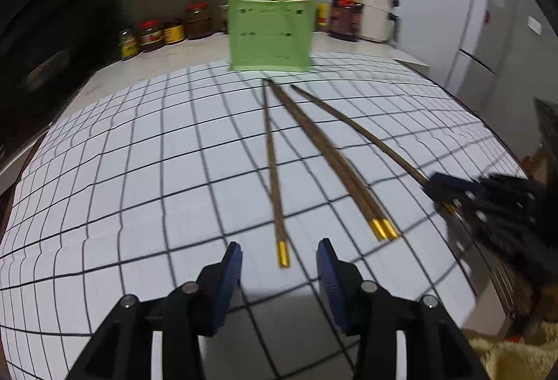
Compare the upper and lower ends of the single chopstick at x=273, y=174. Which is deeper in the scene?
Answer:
Upper
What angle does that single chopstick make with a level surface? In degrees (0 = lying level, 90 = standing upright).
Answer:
0 degrees
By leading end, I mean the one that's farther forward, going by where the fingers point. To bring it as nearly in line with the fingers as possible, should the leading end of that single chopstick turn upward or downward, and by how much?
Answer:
Turn it down by 37 degrees
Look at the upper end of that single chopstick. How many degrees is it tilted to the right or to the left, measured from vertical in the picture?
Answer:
Left by 7 degrees
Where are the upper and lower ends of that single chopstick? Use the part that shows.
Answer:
x=262, y=80 and x=284, y=268
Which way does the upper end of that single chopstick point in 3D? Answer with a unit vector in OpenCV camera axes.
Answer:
[-0.10, -0.78, 0.62]
